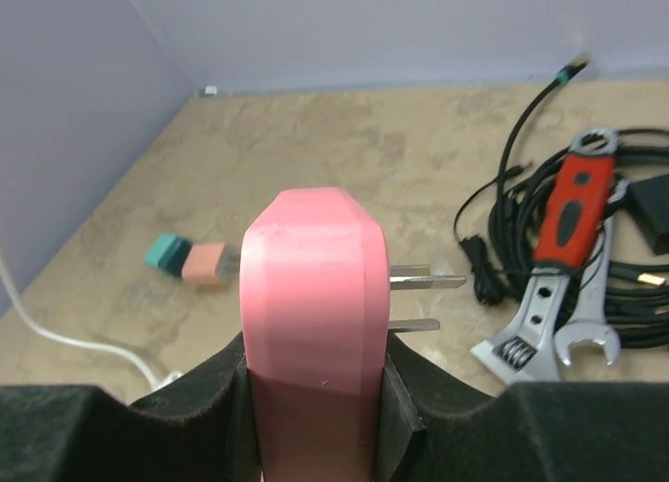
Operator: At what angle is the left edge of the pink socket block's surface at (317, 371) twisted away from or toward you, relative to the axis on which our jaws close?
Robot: 0 degrees
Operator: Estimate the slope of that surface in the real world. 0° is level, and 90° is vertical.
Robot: 63 degrees
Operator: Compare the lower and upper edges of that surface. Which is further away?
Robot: lower
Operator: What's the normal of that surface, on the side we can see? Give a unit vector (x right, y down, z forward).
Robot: (0.03, 0.35, -0.94)
